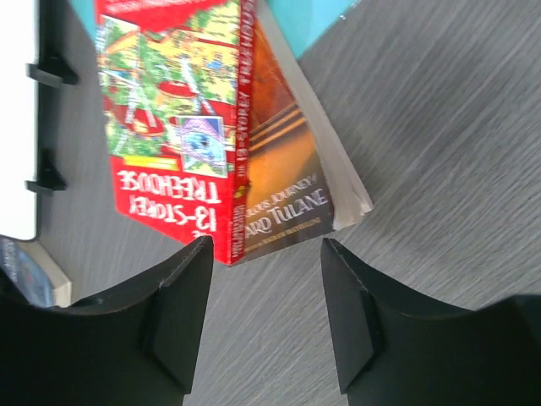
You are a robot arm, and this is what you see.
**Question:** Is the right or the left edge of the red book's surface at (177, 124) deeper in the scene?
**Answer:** left

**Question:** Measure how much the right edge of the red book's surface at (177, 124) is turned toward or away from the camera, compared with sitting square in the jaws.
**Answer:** 32° toward

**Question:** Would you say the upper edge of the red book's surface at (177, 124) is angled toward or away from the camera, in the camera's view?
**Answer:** toward

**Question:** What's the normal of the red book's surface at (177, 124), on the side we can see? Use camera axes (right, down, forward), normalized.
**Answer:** (-0.54, 0.31, -0.78)

